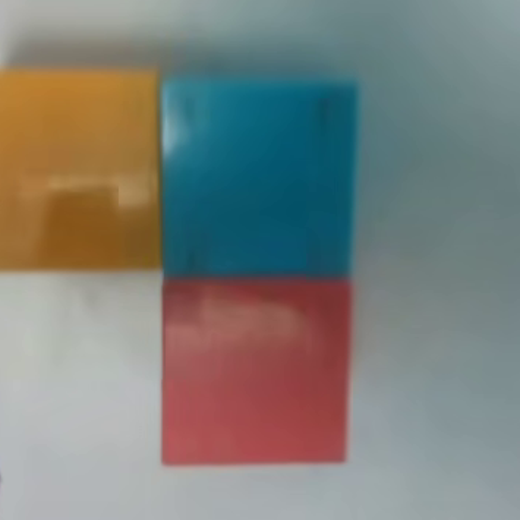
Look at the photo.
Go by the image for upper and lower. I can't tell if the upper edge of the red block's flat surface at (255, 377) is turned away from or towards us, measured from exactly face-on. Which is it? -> Towards
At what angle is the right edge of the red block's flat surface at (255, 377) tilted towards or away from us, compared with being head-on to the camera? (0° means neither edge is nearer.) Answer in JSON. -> {"direction": "away", "degrees": 1}
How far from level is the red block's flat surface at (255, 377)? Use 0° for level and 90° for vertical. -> 1°
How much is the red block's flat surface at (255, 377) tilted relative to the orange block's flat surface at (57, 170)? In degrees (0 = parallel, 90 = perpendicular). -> 3°
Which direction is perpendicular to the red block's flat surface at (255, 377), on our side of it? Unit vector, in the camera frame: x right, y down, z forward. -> (0.02, 0.25, -0.97)
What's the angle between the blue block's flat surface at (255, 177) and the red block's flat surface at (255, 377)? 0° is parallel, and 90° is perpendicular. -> 3°
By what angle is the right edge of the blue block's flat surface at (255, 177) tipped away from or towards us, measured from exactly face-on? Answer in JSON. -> {"direction": "away", "degrees": 2}
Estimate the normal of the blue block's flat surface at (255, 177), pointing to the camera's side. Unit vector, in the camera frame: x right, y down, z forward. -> (0.04, 0.20, -0.98)
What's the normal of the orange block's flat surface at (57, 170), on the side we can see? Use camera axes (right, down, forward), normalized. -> (0.05, 0.21, -0.98)
